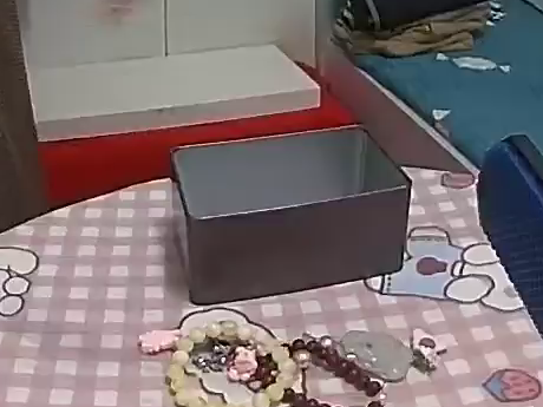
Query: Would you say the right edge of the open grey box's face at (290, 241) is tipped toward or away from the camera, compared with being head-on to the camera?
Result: away
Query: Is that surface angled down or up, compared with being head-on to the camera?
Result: down
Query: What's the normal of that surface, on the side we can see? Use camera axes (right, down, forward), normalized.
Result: [0.24, 0.51, -0.83]
